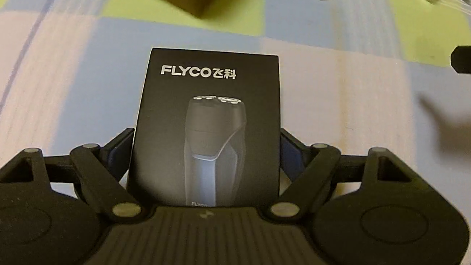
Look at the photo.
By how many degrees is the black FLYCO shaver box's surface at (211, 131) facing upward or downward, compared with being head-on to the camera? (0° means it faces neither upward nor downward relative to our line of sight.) 15° upward.
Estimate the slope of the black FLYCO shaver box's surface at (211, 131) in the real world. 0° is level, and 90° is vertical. 3°.
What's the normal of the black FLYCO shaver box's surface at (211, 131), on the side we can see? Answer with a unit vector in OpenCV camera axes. [0.07, -0.25, -0.97]
